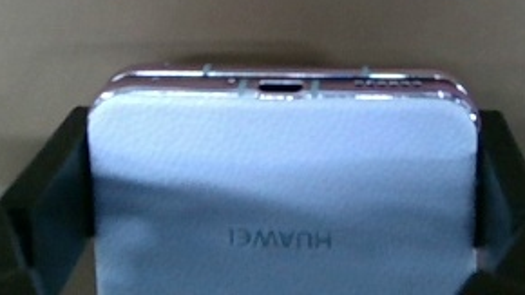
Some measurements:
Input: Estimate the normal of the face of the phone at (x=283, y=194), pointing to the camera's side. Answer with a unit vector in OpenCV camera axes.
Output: (-0.11, 0.46, -0.88)
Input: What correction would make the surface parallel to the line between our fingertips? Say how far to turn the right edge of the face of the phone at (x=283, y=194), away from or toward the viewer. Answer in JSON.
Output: {"turn": "away", "degrees": 1}
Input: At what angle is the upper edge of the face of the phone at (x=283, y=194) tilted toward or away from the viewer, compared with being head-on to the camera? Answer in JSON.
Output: {"direction": "toward", "degrees": 31}
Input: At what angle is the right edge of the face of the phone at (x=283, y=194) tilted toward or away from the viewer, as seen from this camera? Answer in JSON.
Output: {"direction": "toward", "degrees": 6}
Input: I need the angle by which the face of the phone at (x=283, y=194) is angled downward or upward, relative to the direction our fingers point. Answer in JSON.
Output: {"direction": "down", "degrees": 1}
